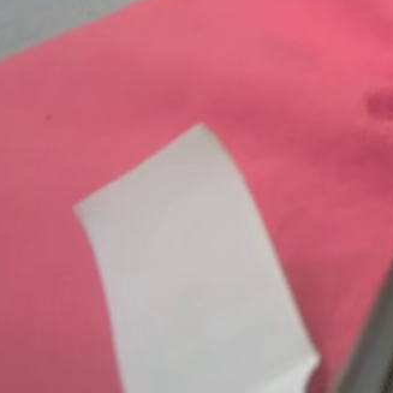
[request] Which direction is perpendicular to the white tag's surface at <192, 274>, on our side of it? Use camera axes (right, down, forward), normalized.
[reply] [-0.63, -0.39, -0.67]
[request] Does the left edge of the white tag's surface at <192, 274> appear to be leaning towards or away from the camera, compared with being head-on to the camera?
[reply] away
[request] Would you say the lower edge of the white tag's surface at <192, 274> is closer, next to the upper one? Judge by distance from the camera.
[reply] yes
